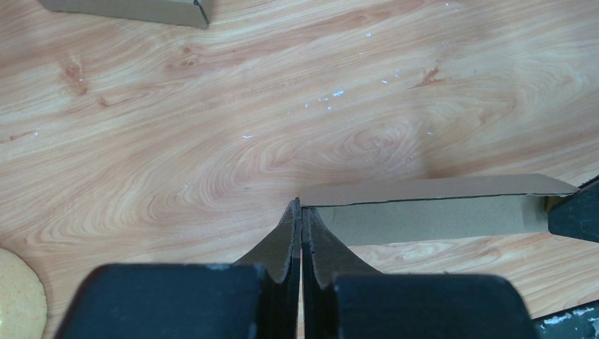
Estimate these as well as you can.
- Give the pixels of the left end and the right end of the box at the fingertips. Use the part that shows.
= (300, 217) and (580, 203)
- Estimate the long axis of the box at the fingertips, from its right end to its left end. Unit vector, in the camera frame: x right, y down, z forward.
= [-1.00, 0.04, -0.03]
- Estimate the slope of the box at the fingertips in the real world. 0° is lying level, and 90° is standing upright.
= 3°.
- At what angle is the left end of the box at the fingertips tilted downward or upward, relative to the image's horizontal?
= Down by 3°.
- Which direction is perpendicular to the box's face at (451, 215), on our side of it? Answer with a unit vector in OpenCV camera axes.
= [0.02, 0.24, -0.97]
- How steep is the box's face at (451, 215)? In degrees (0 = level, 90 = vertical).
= 17°.
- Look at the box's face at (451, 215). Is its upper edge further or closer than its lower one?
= Closer.
